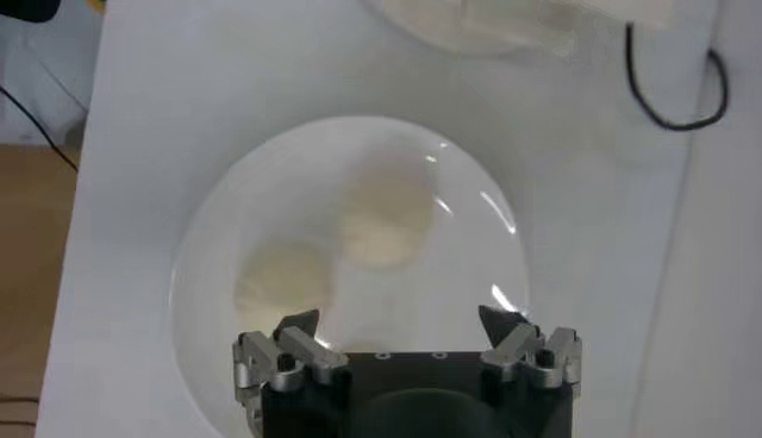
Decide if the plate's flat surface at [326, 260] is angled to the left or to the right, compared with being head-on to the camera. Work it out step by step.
Normal (right, down, forward): (0.27, 0.08, -0.96)
Result: to the right

